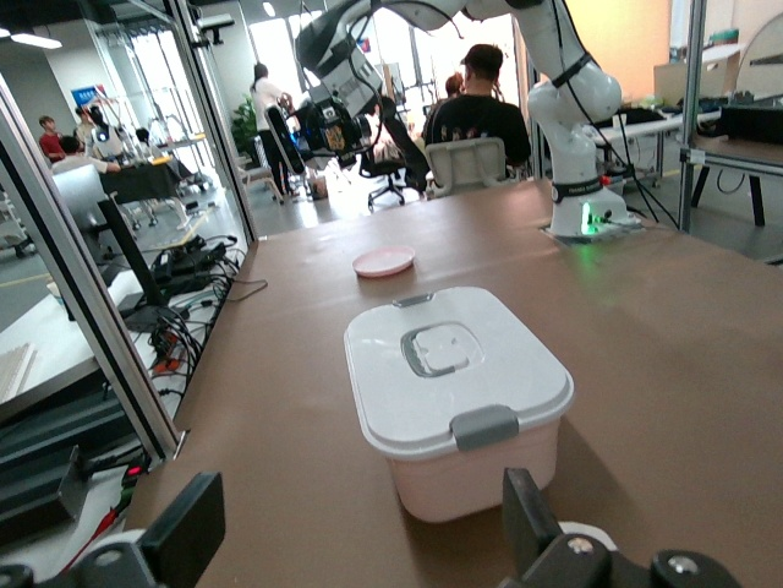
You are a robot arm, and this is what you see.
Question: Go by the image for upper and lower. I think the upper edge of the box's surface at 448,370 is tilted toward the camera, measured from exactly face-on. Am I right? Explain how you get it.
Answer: Normal (right, down, forward): x=-0.19, y=-0.89, z=-0.41
Result: No

